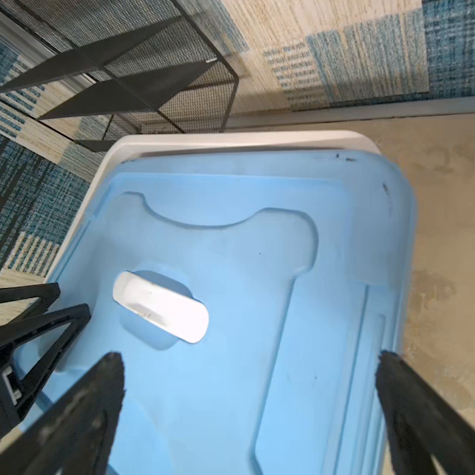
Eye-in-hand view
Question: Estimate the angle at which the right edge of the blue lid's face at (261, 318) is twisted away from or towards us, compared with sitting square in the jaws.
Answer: Towards us by 31 deg.

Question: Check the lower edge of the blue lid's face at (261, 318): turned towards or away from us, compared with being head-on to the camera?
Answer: Towards us.

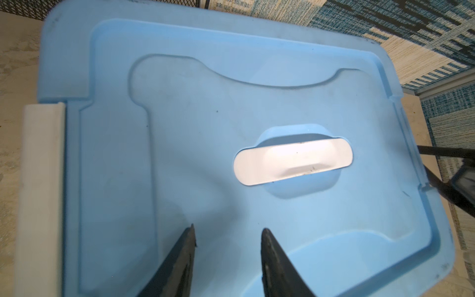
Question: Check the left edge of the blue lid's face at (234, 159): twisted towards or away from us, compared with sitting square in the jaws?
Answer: Towards us.

